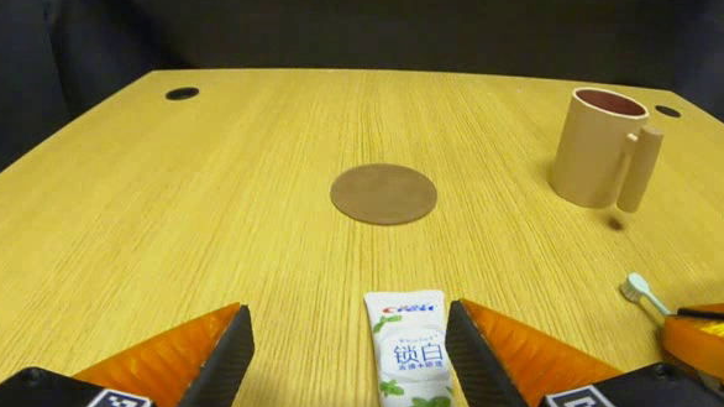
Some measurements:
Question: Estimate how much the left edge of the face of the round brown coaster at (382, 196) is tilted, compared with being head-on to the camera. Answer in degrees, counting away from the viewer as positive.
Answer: -4

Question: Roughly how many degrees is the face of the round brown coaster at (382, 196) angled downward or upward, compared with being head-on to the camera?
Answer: up by 53 degrees

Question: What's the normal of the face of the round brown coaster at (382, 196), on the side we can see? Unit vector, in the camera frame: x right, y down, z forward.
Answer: x=0.01, y=-0.79, z=-0.62

